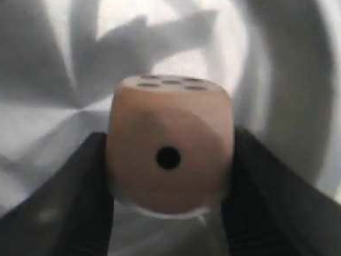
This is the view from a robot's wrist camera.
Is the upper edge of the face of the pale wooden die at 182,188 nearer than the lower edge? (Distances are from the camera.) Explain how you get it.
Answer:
Normal (right, down, forward): x=-0.02, y=0.26, z=-0.97
Result: Yes.
